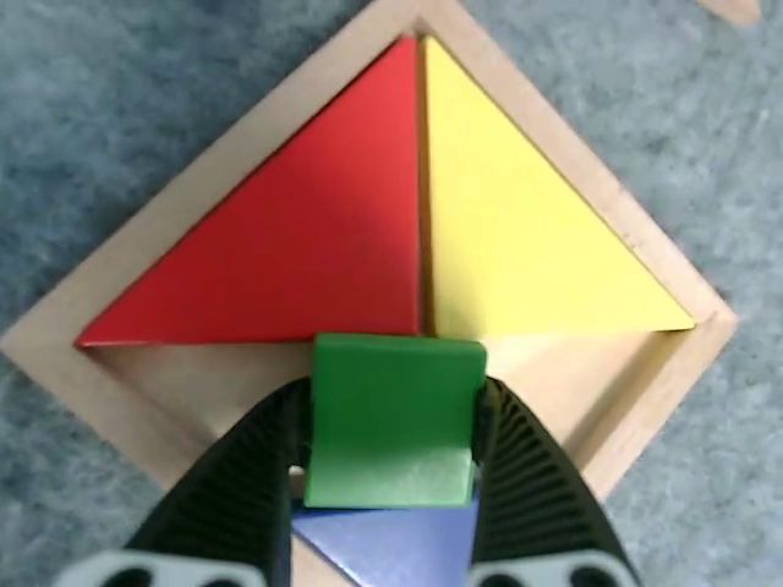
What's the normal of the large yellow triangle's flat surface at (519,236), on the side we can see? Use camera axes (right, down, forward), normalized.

[0.22, 0.00, -0.97]

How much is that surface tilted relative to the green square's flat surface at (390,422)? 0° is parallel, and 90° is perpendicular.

6°

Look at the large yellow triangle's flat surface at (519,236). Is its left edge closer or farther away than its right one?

closer

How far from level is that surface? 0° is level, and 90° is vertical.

1°

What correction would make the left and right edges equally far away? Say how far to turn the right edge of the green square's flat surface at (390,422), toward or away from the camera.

turn it 9° toward the camera

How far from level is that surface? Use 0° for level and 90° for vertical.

6°

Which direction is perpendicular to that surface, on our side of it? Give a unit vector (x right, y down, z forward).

[0.14, 0.06, -0.99]

